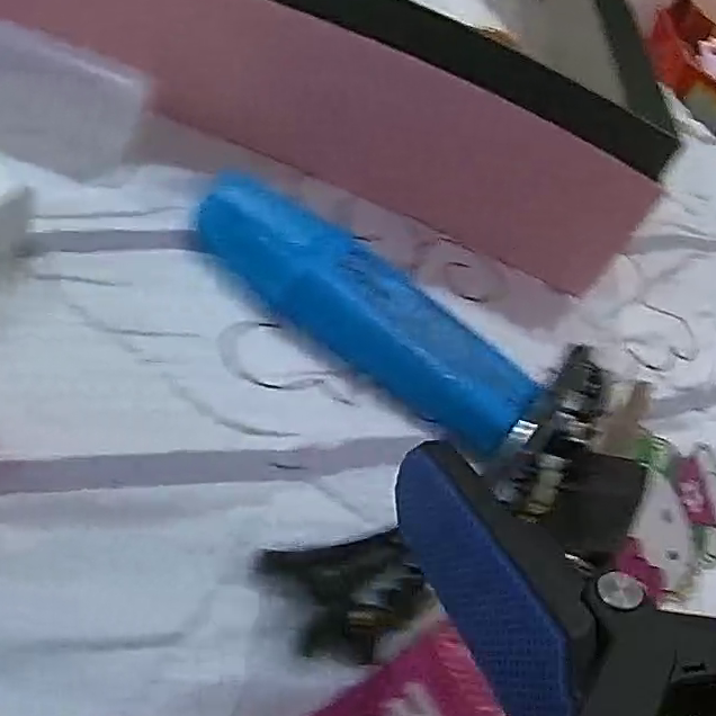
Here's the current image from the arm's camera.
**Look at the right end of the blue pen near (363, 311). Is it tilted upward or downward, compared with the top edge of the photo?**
Down

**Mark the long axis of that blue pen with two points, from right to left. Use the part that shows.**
(514, 431) and (207, 194)

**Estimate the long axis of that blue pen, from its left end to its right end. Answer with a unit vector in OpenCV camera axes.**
(0.79, 0.61, 0.02)

